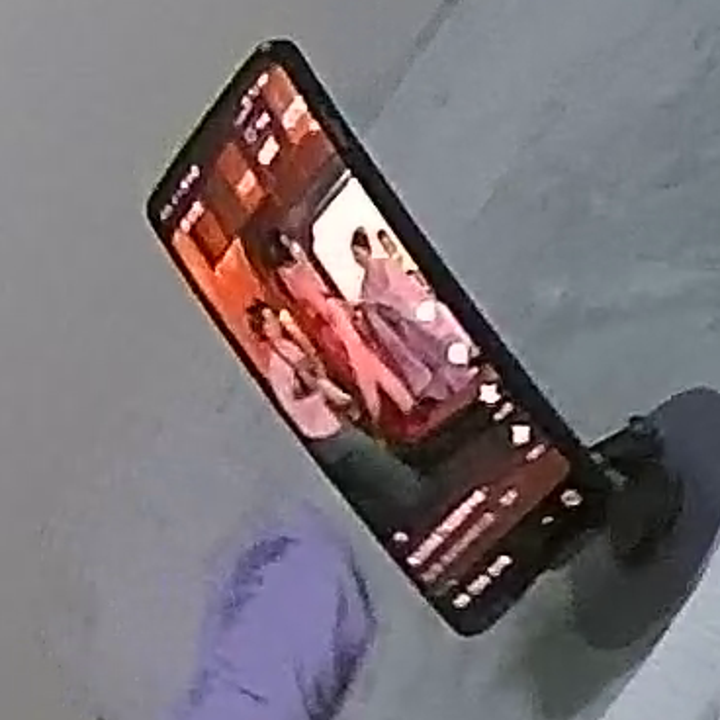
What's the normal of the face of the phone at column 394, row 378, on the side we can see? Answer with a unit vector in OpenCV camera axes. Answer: x=-0.51, y=0.30, z=-0.81
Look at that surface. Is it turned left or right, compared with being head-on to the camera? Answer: Left.
